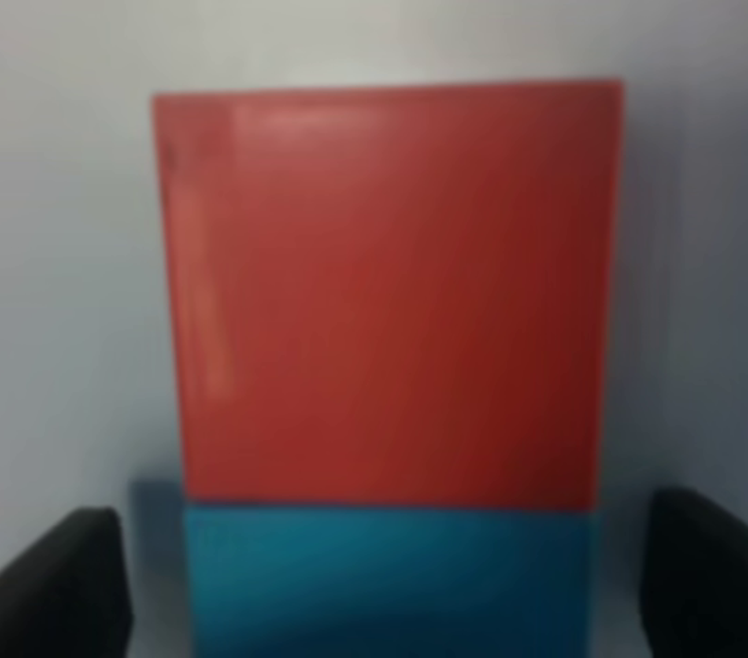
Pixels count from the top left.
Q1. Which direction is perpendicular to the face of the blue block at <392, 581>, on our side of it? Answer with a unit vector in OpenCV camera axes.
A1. (-0.05, 0.27, -0.96)

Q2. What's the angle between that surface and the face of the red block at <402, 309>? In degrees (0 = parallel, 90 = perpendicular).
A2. 1 deg

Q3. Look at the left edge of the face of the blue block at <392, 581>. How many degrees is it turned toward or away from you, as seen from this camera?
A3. 2 deg away

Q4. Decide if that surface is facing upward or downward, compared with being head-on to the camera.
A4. down

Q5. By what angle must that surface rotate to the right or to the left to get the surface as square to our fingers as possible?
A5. turn it 5 deg right

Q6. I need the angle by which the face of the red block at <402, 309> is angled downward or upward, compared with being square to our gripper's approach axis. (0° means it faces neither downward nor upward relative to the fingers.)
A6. 5 deg up

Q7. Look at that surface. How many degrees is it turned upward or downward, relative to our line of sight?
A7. 15 deg down

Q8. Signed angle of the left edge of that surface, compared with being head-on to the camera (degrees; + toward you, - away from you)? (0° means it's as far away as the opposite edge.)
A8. -1

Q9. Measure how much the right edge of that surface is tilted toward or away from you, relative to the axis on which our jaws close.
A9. 5 deg toward

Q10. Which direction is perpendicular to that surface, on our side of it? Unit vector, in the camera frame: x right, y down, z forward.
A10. (-0.05, 0.29, -0.96)

